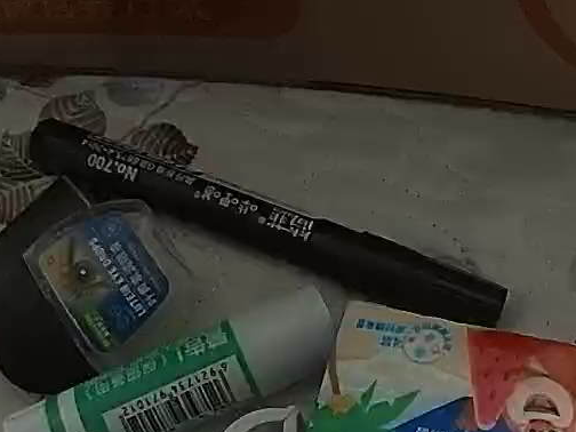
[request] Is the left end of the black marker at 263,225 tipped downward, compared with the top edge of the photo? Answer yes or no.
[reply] No
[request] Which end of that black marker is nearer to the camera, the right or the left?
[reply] Right
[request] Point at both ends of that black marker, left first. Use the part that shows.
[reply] 29,135 and 500,314
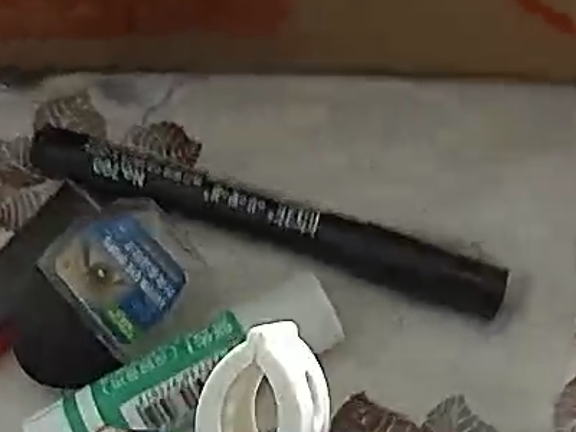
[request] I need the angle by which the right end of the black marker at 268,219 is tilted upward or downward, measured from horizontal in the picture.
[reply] 18° down
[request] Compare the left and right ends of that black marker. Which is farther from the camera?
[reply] Left
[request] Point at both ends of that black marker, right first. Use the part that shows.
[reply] 504,298 and 31,141
